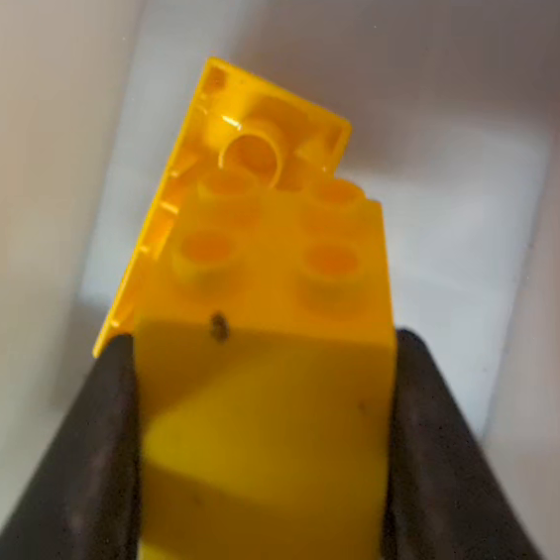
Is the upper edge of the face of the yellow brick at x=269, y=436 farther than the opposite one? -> no
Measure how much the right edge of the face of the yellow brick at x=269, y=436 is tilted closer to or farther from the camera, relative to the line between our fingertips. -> 6° closer to the camera
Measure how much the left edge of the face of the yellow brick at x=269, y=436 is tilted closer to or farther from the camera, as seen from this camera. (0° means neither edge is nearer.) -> 5° farther from the camera
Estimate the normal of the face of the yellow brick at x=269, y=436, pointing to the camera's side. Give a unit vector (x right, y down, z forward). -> x=-0.05, y=0.36, z=-0.93
